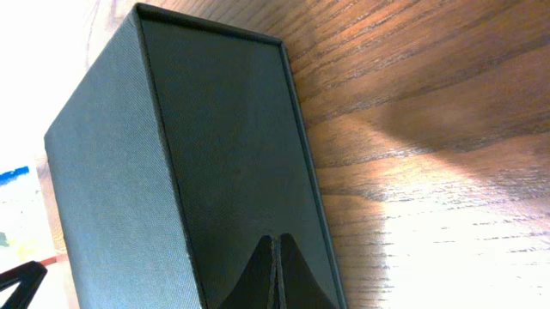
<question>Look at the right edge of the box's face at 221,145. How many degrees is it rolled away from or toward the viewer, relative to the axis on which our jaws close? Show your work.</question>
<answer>Normal (right, down, forward): [0.68, -0.19, -0.71]
Line between the fingertips: [1.00, 0.01, 0.00]
Result: 43° away</answer>
